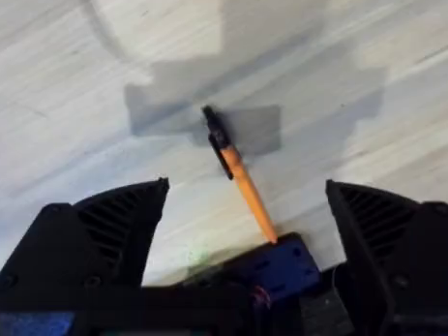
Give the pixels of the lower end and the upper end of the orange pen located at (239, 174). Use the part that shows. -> (276, 242) and (203, 107)
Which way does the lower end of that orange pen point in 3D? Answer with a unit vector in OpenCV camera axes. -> x=0.41, y=0.74, z=0.53
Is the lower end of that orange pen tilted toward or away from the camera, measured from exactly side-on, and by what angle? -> away by 36 degrees
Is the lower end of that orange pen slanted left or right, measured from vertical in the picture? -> right
